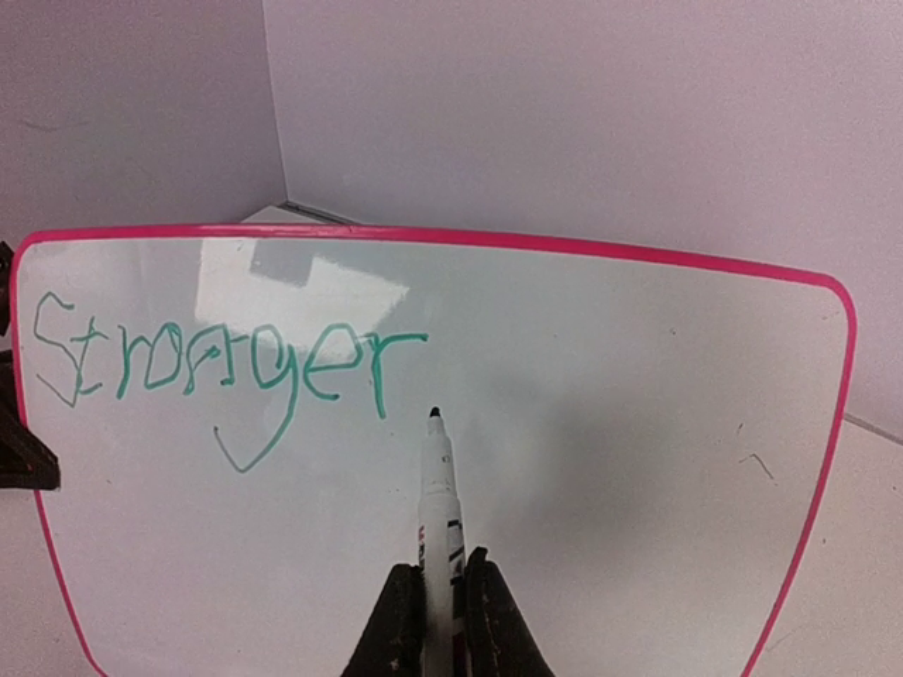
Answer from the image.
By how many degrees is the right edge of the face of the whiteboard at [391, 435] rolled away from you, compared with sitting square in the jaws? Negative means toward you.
-3

